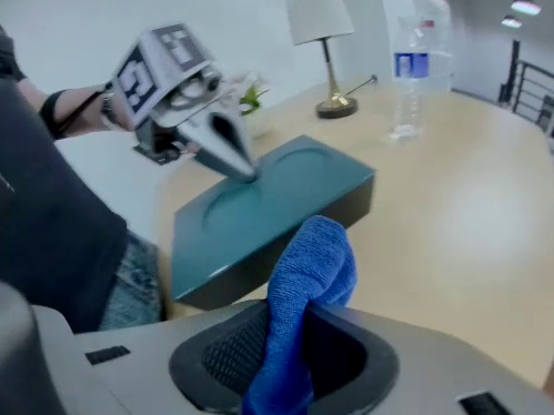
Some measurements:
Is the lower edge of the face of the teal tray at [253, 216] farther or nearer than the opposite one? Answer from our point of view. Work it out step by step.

Normal (right, down, forward): x=-0.33, y=-0.64, z=-0.69
Result: nearer

